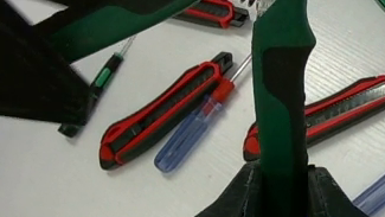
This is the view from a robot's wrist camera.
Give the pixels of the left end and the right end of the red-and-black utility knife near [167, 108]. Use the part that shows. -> [99, 164] and [232, 56]
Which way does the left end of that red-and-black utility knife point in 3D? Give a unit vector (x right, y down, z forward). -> [-0.77, 0.63, 0.13]
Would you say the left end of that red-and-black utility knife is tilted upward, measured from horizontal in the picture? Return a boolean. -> false
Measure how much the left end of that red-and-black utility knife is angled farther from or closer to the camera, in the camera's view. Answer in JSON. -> {"direction": "farther", "degrees": 10}
